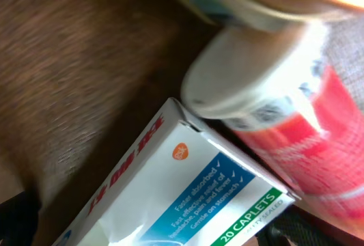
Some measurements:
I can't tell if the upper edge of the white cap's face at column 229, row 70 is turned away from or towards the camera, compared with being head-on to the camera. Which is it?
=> away
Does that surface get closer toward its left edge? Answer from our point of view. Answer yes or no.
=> no
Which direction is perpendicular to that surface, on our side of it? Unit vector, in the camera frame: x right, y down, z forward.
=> x=-0.71, y=-0.36, z=-0.61
